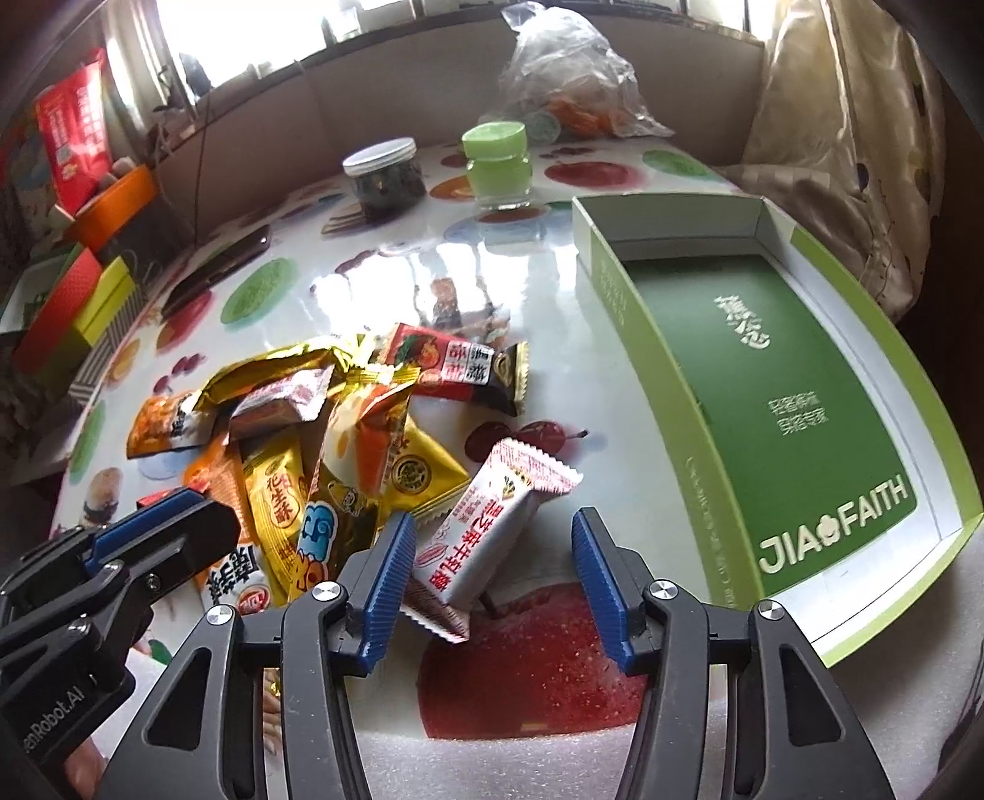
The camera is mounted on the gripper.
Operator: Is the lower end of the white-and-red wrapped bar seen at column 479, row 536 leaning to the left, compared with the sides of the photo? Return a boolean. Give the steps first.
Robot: Ends: lower column 418, row 624; upper column 538, row 447
Result: true
